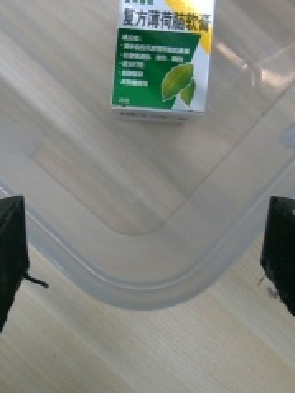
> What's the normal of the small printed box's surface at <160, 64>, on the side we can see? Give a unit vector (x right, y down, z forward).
(0.07, 0.07, -0.99)
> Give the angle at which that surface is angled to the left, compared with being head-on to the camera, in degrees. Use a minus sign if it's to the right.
-6
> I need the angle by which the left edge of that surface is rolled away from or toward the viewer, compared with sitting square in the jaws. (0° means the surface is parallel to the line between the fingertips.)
1 degree away
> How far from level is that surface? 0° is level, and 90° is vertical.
0 degrees
